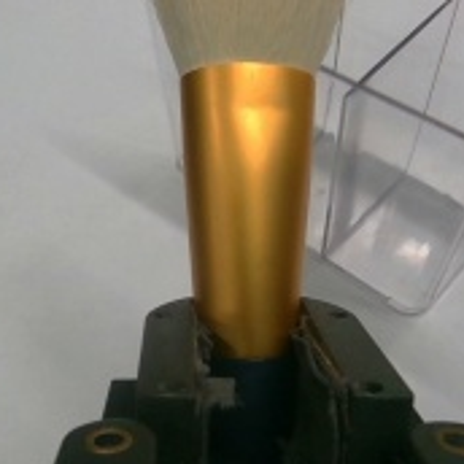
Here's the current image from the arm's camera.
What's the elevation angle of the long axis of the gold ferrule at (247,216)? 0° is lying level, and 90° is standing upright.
46°.
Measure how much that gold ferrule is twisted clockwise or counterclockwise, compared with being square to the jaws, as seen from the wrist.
CCW by 2°.
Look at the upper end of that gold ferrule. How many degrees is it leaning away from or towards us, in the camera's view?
Towards by 8°.
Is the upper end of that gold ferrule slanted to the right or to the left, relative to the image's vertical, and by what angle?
0°.
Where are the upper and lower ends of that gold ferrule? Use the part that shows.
(248,63) and (246,357)
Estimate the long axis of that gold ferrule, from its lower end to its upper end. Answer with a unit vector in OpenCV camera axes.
[-0.01, -0.99, -0.16]
